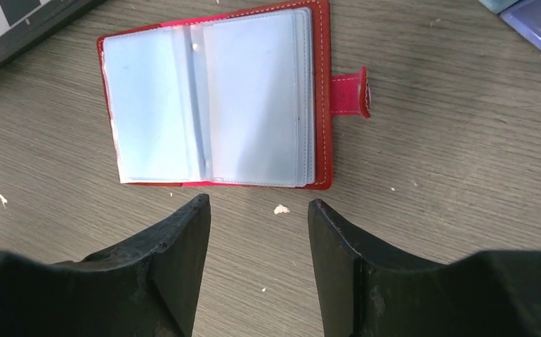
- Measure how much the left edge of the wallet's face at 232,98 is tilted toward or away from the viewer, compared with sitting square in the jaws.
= 20° away.
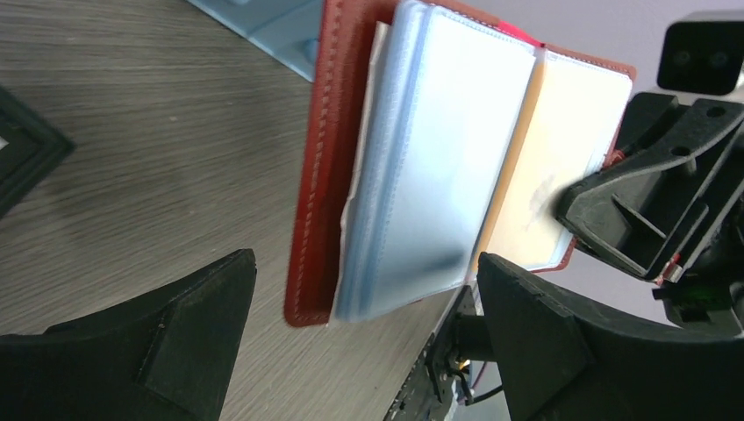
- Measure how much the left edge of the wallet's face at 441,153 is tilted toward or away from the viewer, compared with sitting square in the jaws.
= 36° toward.
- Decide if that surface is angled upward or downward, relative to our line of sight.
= Down.
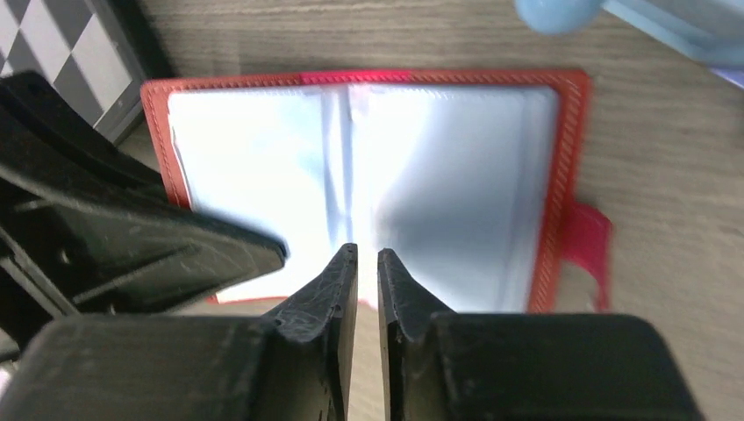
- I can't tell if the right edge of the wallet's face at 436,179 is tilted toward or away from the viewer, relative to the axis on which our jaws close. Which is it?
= Toward.
